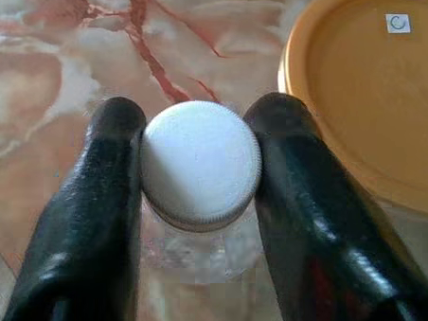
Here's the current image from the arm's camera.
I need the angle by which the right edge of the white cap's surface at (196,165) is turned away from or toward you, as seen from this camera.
0 deg.

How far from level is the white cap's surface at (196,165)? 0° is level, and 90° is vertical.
3 deg.

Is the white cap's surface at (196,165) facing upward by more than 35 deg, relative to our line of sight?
No.

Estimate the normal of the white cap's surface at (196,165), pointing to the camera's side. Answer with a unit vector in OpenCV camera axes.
[0.05, -0.35, -0.94]

